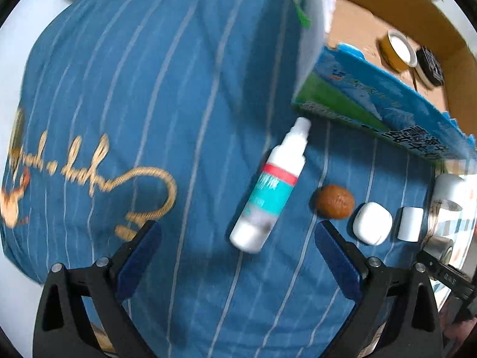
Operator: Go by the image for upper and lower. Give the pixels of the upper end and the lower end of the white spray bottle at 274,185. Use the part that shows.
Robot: 304,118 and 240,250
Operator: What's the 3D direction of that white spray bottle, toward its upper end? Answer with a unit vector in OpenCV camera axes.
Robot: (0.43, -0.90, -0.08)
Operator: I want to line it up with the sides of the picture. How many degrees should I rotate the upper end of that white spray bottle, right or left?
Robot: turn it left by 26 degrees
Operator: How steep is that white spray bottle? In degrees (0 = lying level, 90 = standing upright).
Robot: 1 degree
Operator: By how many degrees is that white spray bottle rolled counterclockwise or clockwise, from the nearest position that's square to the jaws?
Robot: clockwise by 26 degrees
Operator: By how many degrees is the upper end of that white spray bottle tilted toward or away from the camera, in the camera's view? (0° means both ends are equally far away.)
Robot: toward by 2 degrees
